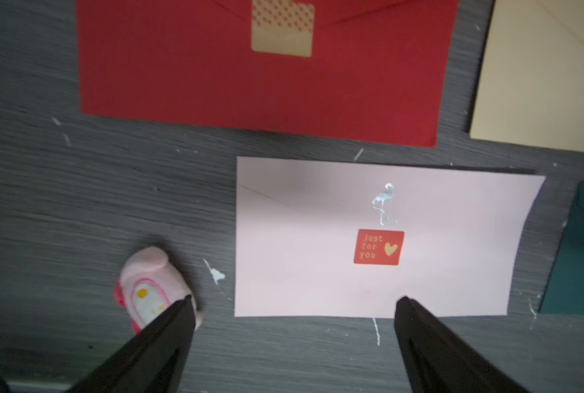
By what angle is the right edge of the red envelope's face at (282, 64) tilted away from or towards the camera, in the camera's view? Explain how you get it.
Normal (right, down, forward): (0.10, 0.20, -0.97)
Result: Away from the camera by 3 deg.

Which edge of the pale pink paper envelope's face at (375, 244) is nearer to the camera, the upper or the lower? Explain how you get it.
Normal (right, down, forward): (0.09, 0.22, -0.97)
Result: The upper edge.

